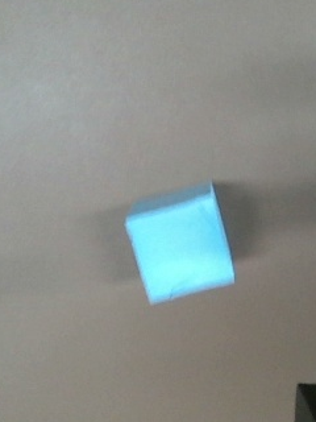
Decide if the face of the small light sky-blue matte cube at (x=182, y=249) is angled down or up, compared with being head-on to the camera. down
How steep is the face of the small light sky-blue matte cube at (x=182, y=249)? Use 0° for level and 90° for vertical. 2 deg
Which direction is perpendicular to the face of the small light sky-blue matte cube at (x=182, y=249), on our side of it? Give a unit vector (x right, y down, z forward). (-0.07, 0.24, -0.97)
